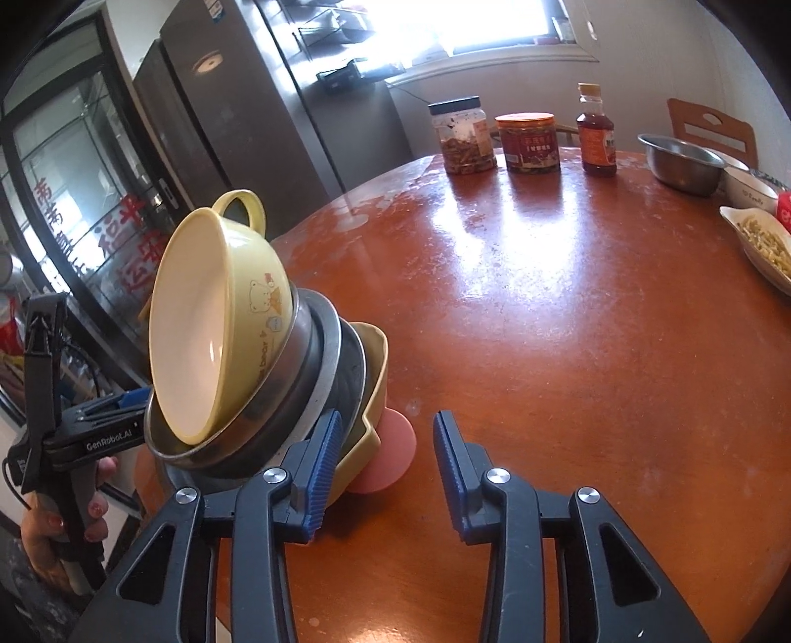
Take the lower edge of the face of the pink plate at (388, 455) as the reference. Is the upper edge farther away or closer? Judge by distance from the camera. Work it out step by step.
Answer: Normal (right, down, forward): (-0.21, -0.71, -0.67)
Result: farther away
